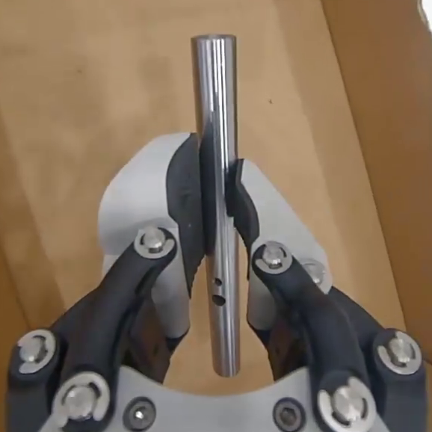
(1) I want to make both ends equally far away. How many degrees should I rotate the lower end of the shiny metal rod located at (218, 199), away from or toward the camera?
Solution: Turn it toward the camera by 24 deg
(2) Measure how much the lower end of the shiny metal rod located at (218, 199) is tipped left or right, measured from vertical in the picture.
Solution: Right by 2 deg
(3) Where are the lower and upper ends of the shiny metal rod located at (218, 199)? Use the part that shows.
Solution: (225, 376) and (212, 35)
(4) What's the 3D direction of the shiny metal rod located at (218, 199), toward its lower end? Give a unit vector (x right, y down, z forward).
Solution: (0.03, 0.93, 0.37)
